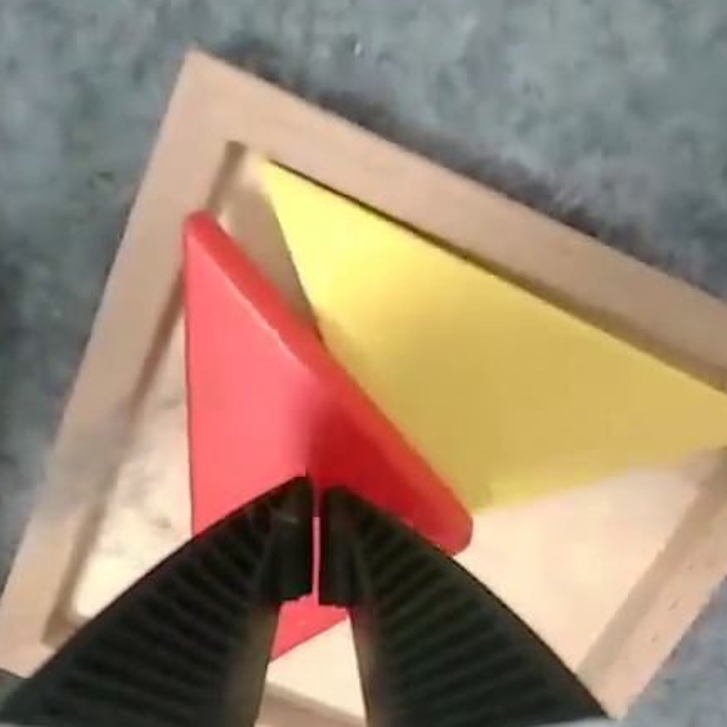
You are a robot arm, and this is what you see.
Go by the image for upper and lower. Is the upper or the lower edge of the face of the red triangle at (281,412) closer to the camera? upper
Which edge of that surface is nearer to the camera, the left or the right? right
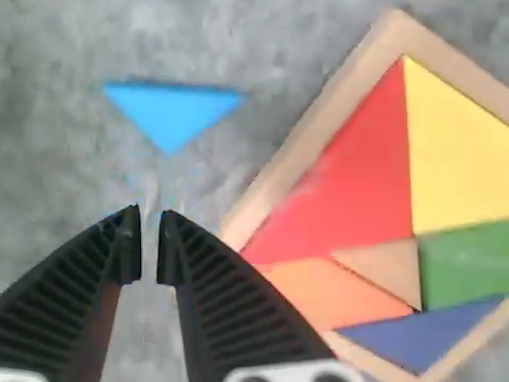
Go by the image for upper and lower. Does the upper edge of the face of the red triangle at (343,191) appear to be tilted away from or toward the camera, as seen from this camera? toward
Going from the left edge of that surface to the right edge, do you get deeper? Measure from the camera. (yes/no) yes
